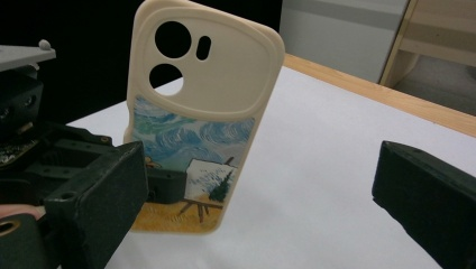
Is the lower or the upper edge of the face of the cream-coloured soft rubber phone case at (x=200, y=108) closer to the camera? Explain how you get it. Normal (right, down, forward): (0.15, 0.51, -0.85)
Result: Upper.
